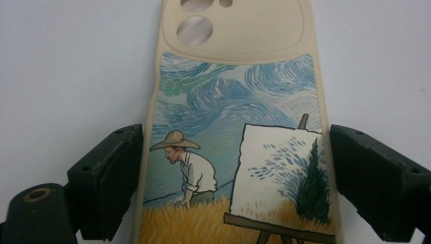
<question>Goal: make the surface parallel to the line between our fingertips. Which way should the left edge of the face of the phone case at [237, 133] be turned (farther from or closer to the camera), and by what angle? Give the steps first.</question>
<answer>Normal (right, down, forward): [-0.02, -0.34, -0.94]
Line between the fingertips: [1.00, 0.00, 0.00]
Result: turn it closer to the camera by 1°</answer>
